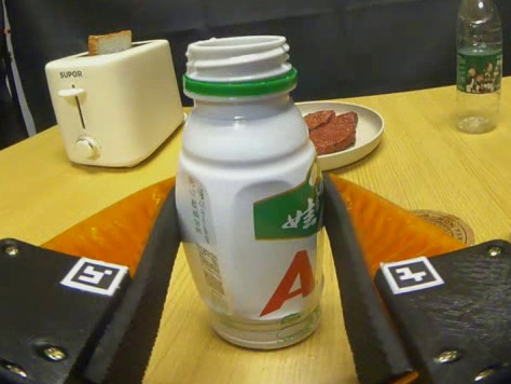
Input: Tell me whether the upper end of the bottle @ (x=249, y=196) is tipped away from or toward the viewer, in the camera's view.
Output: Toward
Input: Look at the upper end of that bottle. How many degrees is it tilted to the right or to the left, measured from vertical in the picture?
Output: 5° left
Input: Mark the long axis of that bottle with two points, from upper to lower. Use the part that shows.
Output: (x=236, y=36) and (x=265, y=349)
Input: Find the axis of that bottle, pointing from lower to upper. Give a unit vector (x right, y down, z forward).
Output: (-0.07, -0.94, -0.34)
